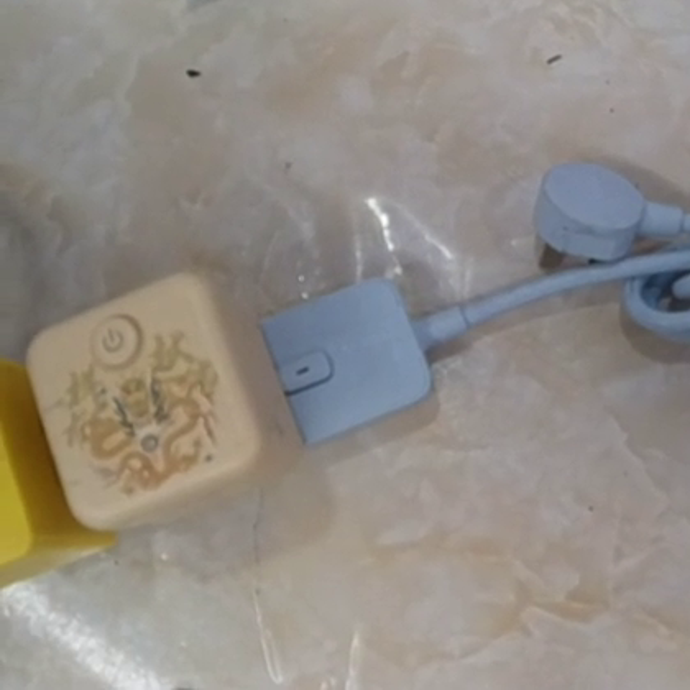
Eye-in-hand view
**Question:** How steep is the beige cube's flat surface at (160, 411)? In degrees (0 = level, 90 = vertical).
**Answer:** 1 degree.

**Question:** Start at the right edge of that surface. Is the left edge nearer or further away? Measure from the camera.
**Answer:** Further away.

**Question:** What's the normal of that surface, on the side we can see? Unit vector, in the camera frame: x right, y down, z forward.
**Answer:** x=-0.14, y=-0.16, z=-0.98

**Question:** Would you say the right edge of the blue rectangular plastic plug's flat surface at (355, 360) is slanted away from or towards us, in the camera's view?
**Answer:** Towards.

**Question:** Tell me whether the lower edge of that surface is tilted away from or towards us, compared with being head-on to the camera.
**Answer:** Towards.

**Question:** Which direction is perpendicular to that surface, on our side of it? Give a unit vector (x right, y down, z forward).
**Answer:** x=-0.18, y=-0.19, z=-0.97

